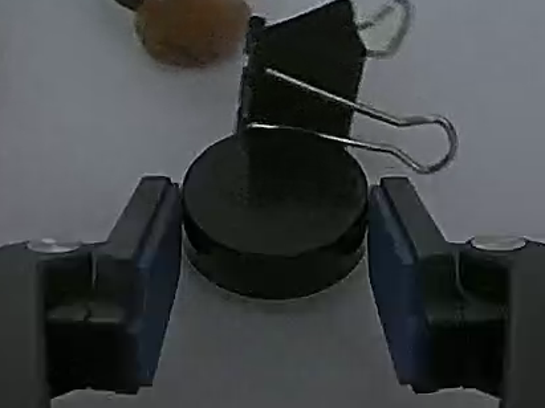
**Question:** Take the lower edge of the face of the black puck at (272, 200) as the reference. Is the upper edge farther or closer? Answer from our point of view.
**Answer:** Farther

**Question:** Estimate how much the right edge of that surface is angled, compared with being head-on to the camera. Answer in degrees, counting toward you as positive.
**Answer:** -2

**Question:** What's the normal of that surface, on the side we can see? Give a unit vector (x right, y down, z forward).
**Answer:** [0.04, -0.50, -0.87]

